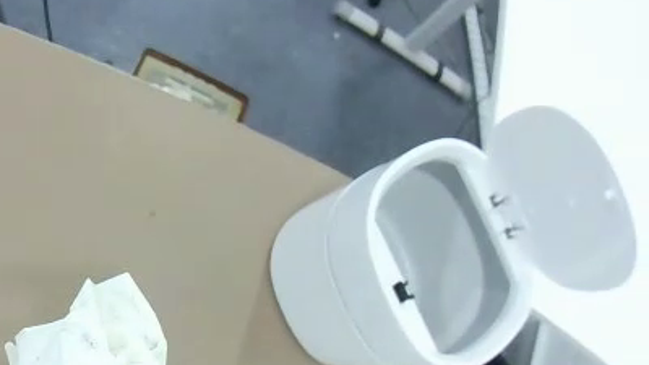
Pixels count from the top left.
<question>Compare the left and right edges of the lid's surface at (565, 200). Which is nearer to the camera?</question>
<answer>the right edge</answer>
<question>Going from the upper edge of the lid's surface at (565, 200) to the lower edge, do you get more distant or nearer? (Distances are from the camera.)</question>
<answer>more distant</answer>
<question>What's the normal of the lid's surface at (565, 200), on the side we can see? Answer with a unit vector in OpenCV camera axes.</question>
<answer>x=-0.85, y=0.38, z=-0.36</answer>
